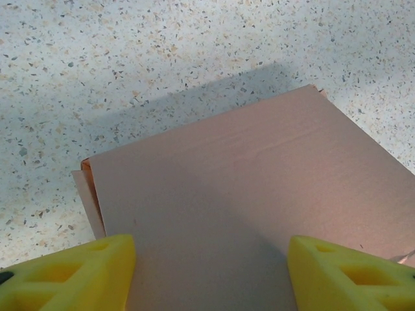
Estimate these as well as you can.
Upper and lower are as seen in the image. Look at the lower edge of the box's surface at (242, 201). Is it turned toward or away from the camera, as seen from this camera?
Toward the camera.
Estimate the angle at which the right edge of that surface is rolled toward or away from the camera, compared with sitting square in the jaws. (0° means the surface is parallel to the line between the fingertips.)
Away from the camera by 2 deg.
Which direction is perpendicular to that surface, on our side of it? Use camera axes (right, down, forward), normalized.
x=0.02, y=-0.59, z=-0.80
